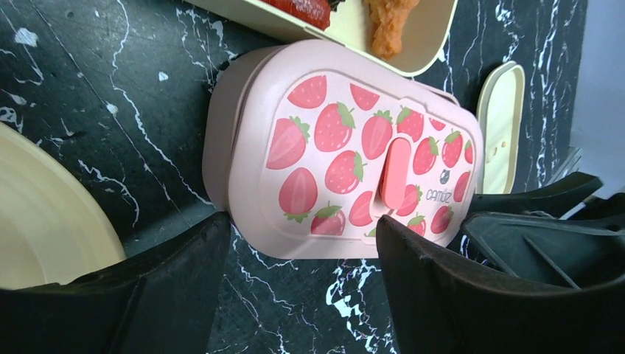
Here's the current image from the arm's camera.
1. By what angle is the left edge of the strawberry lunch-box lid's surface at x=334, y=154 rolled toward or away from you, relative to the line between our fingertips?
33° toward
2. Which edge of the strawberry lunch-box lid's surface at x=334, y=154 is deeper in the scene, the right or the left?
Right
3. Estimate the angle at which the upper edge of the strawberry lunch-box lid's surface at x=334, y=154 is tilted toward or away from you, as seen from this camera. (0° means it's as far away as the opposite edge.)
13° toward
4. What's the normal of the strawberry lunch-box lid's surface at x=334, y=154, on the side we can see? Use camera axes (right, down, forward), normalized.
x=0.56, y=0.23, z=-0.79
